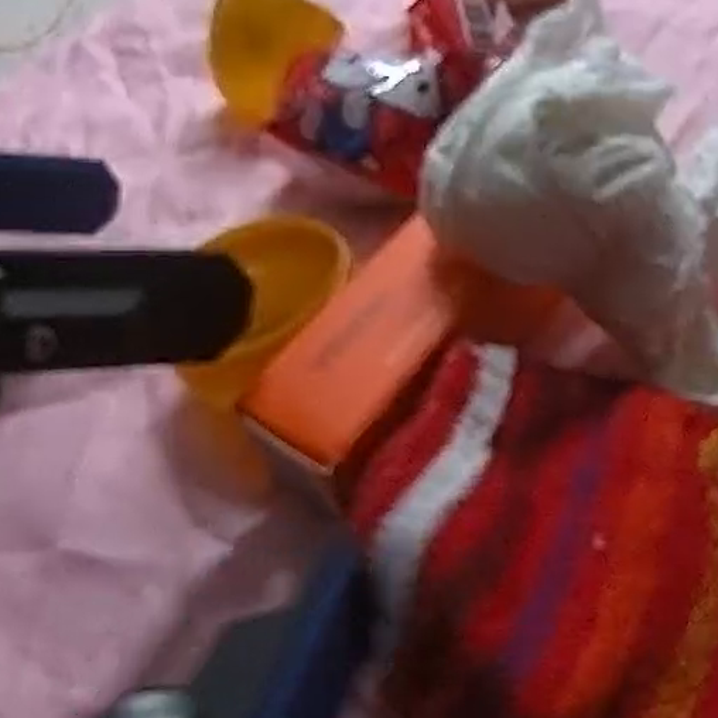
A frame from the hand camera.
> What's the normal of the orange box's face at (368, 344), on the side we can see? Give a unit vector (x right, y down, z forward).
(-0.26, -0.64, -0.73)
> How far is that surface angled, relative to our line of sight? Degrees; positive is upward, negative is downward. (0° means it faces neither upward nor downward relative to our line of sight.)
42
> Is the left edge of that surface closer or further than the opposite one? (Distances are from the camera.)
further
